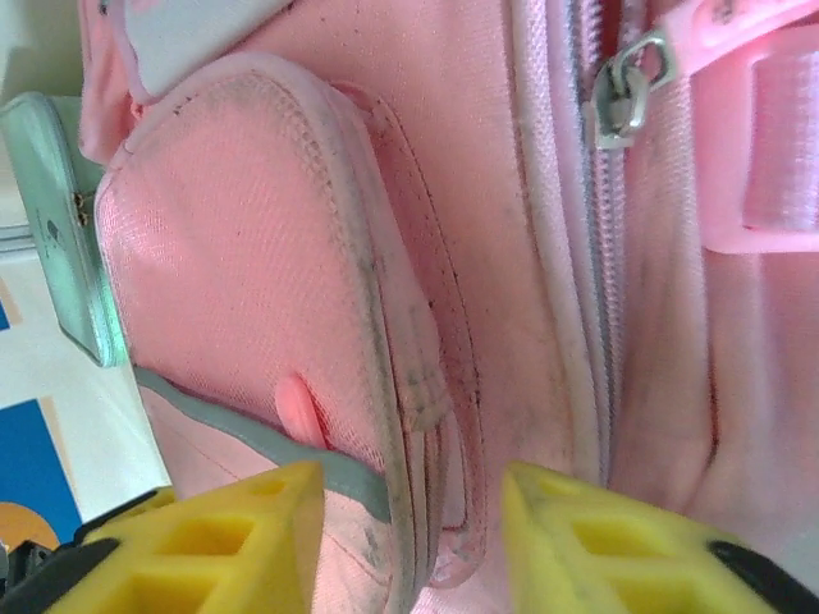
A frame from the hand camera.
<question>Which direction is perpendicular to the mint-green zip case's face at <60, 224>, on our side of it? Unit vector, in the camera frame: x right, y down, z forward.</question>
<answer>x=-0.69, y=0.27, z=-0.67</answer>
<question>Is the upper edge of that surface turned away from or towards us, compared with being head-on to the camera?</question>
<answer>Towards</answer>
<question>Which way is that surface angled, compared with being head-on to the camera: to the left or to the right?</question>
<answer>Left</answer>
